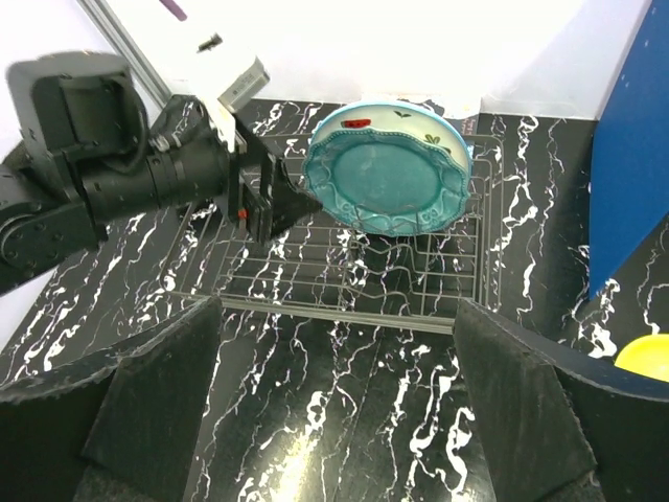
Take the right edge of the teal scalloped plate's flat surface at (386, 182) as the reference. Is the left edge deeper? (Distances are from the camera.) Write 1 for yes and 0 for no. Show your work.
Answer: Normal (right, down, forward): x=-0.23, y=0.82, z=-0.53
Result: 1
